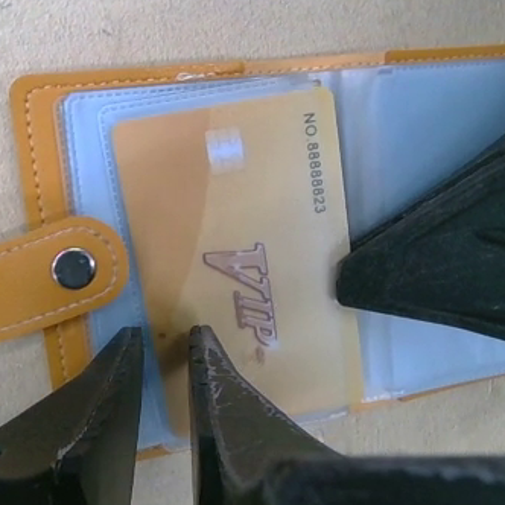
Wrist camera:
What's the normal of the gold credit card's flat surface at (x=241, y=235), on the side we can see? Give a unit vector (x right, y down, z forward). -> x=0.32, y=0.19, z=-0.93
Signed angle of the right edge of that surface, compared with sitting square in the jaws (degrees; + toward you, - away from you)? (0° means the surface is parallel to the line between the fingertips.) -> -13
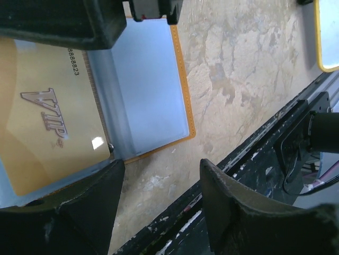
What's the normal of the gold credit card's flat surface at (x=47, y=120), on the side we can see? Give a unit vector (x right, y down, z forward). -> x=0.62, y=0.06, z=-0.78
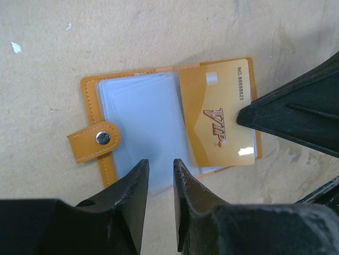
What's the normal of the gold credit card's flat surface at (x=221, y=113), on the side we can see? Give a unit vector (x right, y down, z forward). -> x=-0.20, y=0.21, z=-0.96
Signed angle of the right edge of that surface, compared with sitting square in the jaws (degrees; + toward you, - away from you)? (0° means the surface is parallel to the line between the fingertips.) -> 11
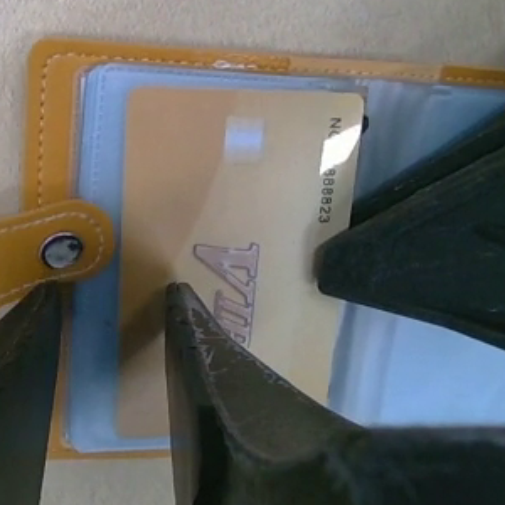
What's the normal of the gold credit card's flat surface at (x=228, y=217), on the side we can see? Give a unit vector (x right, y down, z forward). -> x=0.29, y=0.34, z=-0.89
